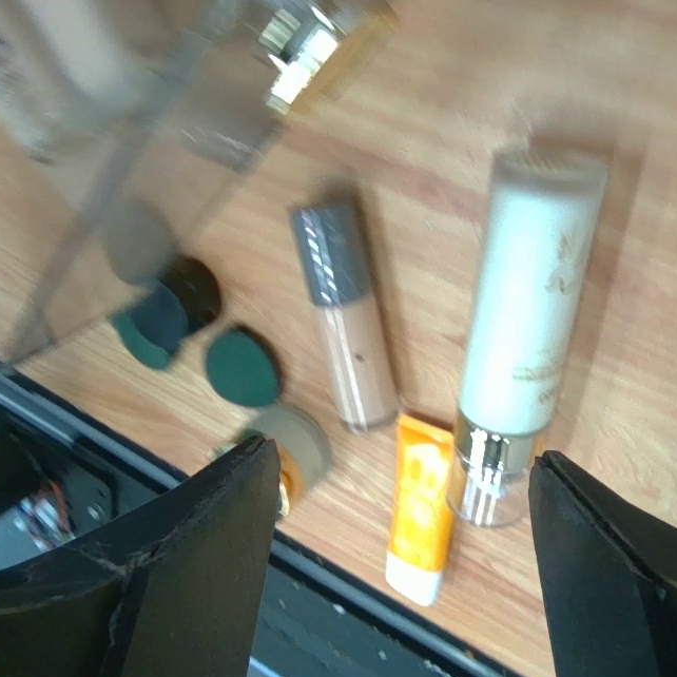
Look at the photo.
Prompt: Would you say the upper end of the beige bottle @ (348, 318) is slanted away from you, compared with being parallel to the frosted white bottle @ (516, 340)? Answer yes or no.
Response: yes

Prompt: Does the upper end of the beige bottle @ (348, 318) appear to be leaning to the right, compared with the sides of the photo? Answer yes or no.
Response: no

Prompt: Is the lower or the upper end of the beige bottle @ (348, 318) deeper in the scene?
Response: lower

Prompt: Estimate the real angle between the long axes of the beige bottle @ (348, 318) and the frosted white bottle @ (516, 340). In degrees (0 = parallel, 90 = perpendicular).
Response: 17 degrees

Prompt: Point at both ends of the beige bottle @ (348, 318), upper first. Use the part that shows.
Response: (322, 203) and (374, 429)

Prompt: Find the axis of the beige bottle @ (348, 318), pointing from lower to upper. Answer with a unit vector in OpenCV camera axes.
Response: x=-0.22, y=-0.92, z=-0.32

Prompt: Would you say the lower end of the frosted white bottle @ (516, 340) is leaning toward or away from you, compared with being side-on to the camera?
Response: away

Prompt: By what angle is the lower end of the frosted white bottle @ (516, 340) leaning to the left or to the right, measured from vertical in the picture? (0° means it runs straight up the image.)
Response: 11 degrees left

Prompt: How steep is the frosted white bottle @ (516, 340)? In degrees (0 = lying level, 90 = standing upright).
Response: 1 degree

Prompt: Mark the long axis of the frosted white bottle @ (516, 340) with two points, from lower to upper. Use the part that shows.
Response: (481, 525) and (552, 147)

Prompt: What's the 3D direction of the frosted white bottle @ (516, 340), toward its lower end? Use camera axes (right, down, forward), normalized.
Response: x=-0.04, y=0.88, z=0.47

